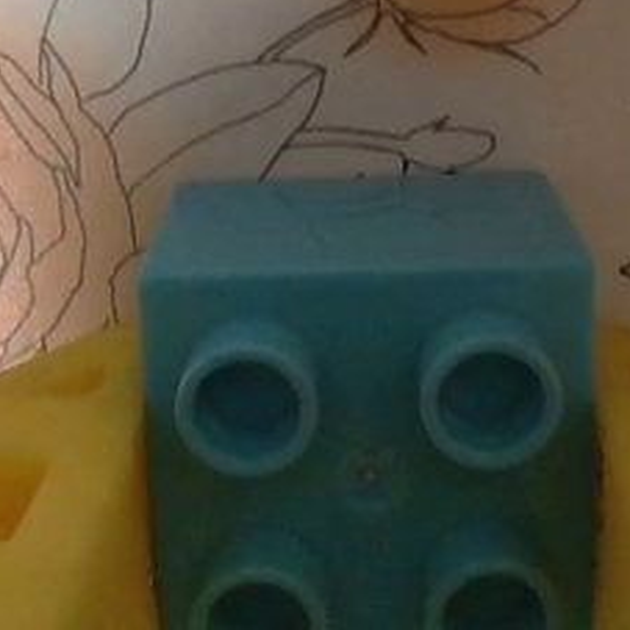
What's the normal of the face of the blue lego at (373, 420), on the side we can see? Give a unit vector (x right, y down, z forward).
[-0.03, 0.39, -0.92]

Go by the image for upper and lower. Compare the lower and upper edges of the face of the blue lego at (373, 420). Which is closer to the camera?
The upper edge.

